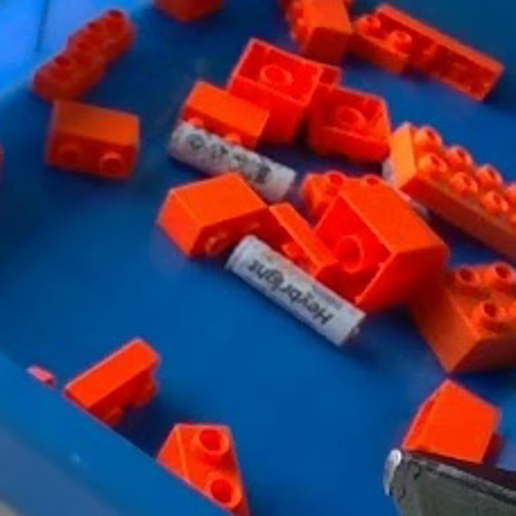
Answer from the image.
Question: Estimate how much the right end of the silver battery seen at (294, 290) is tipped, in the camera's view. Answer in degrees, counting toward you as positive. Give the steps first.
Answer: Ends: right (354, 333); left (235, 248)
Axis, left to right (right, down, forward): (0.80, 0.59, -0.14)
Result: 5

